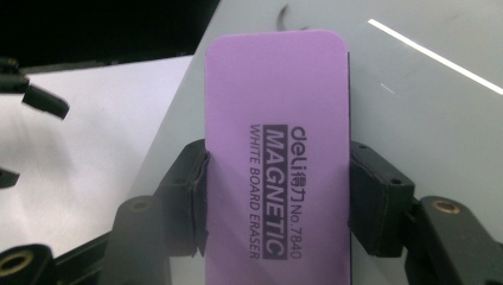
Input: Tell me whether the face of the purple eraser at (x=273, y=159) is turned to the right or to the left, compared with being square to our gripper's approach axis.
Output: to the left
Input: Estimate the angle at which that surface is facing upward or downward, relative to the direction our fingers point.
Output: upward by 18 degrees
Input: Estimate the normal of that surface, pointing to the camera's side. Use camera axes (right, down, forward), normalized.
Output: [-0.14, -0.01, -0.99]
